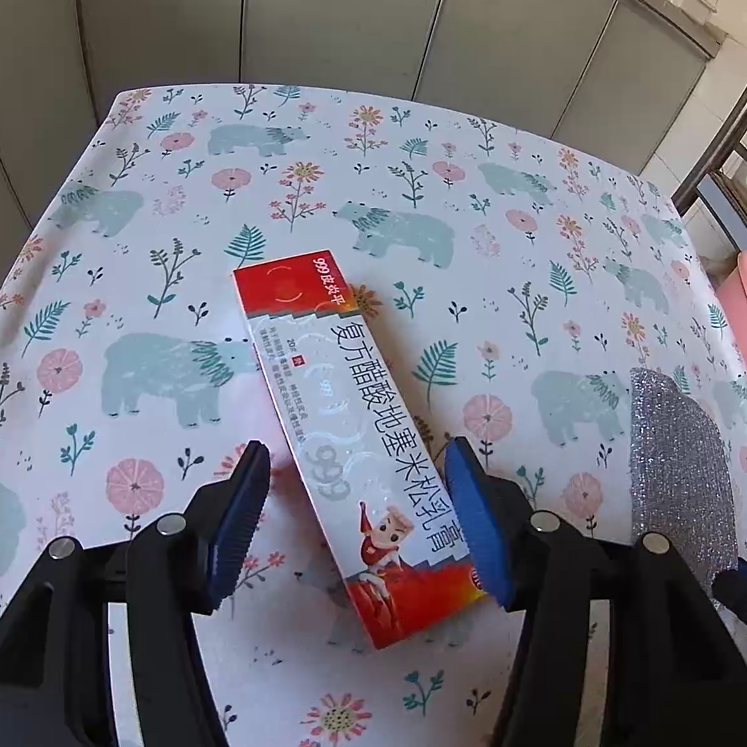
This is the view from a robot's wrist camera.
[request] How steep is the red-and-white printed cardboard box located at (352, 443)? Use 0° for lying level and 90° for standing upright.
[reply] 1 degree.
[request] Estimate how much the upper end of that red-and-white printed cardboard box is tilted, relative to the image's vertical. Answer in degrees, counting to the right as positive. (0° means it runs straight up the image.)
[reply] -22
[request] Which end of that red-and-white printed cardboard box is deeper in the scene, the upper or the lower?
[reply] Upper.
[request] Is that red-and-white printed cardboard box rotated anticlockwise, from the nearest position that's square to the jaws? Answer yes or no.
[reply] Yes.
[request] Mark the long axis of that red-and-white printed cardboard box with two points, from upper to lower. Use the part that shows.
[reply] (278, 253) and (432, 628)
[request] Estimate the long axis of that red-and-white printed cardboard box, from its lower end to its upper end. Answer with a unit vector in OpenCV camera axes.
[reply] (-0.39, -0.85, 0.35)
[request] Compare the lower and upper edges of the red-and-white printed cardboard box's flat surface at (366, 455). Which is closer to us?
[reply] Lower.
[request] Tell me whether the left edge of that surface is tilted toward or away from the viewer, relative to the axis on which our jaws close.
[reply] Toward.
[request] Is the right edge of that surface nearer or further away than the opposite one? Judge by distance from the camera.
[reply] Further away.
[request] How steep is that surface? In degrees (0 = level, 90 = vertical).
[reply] 1 degree.
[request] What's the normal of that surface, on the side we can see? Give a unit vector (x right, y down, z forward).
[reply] (0.19, -0.45, -0.88)
